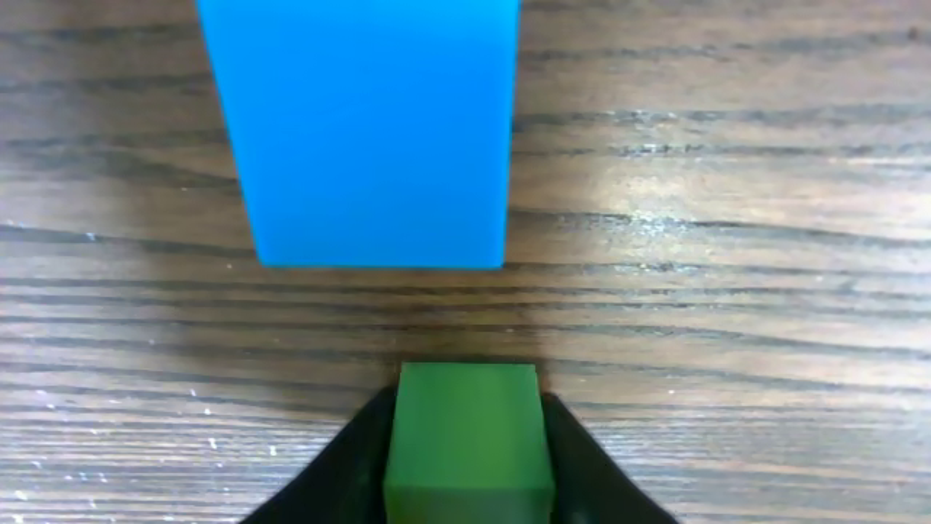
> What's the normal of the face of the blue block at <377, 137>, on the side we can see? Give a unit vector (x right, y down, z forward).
(0.01, 0.53, -0.85)
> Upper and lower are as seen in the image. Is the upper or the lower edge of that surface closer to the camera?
Upper.
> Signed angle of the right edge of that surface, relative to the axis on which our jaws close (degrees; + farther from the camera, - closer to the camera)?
2
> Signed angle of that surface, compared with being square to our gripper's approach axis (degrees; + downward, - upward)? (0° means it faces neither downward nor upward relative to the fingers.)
4
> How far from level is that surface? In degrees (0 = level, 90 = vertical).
2°.
